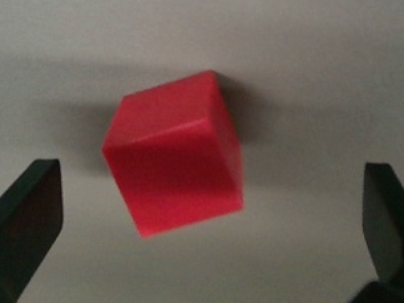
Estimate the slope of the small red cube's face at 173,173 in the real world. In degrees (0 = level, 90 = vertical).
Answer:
2°
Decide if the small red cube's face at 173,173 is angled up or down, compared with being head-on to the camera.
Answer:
Down
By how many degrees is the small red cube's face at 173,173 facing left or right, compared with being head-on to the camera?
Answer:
6° left
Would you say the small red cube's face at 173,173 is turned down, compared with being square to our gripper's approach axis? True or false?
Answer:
True
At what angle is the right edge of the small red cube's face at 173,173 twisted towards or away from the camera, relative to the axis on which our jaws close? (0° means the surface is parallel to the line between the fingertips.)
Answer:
2° away
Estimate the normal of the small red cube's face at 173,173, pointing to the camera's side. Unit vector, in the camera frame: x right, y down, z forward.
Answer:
x=-0.04, y=0.50, z=-0.86
